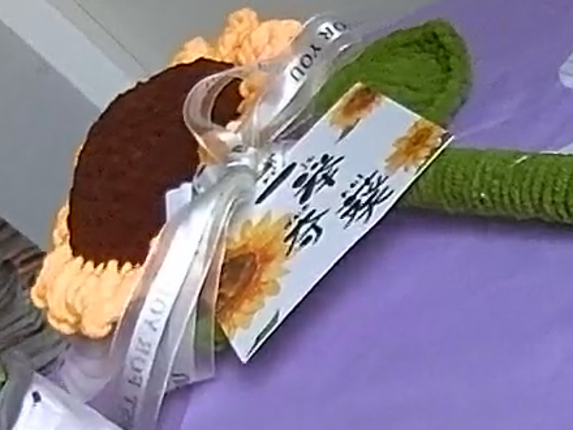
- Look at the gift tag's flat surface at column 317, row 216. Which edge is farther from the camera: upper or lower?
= Upper
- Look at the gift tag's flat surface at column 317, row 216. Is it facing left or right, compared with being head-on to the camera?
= Left
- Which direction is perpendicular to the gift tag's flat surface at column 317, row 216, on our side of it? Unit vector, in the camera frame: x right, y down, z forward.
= x=-0.66, y=-0.57, z=-0.49
